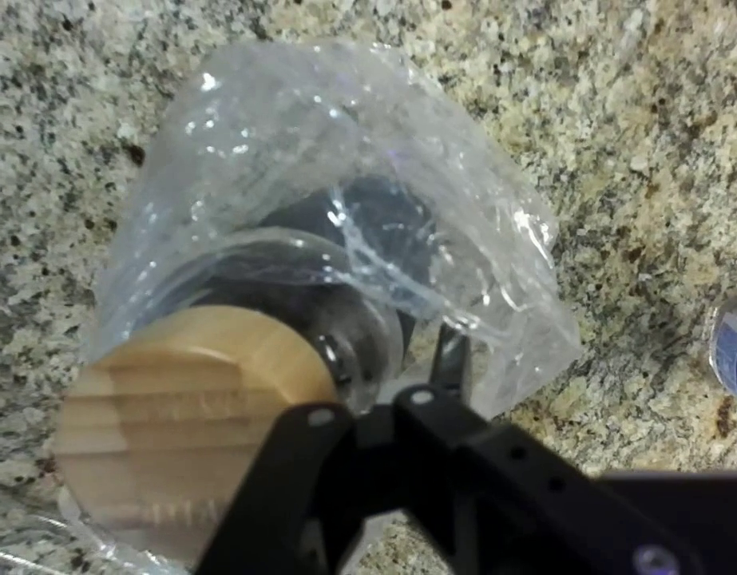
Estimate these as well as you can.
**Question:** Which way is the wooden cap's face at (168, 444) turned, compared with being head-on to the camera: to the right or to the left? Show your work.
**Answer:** Normal (right, down, forward): (-0.15, 0.27, -0.95)
Result: left

